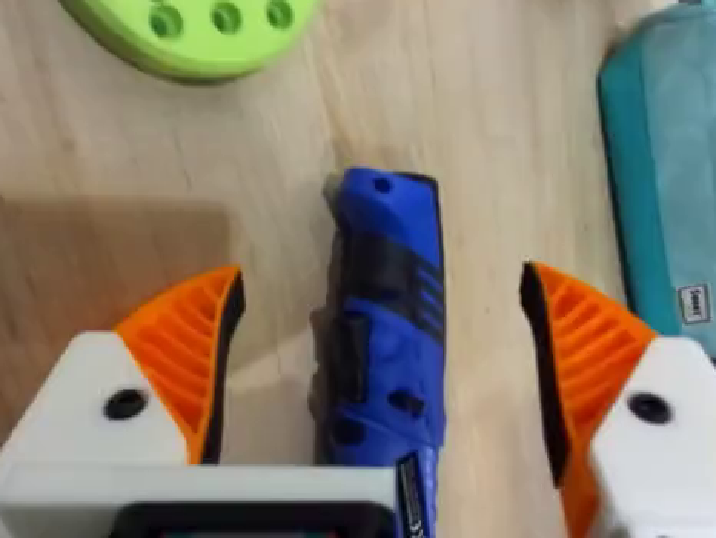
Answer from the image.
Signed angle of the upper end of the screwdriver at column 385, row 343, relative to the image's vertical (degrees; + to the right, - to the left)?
2
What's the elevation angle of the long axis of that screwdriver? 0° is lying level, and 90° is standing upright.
6 degrees
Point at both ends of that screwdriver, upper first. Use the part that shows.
column 390, row 168 and column 380, row 535
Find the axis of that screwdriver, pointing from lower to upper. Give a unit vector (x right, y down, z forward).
(0.03, -1.00, -0.02)
